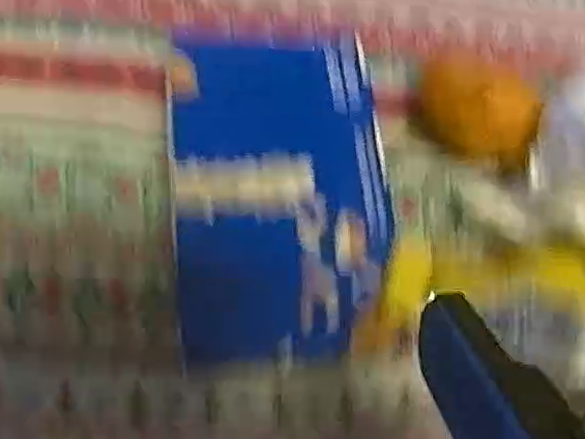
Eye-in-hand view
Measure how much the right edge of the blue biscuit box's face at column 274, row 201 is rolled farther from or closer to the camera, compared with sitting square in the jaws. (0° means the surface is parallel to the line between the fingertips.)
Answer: 4° farther
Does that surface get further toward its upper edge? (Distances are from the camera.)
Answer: Yep
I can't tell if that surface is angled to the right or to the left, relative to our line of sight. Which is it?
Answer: Right
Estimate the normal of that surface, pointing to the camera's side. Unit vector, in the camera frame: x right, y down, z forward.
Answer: x=0.22, y=-0.31, z=-0.93
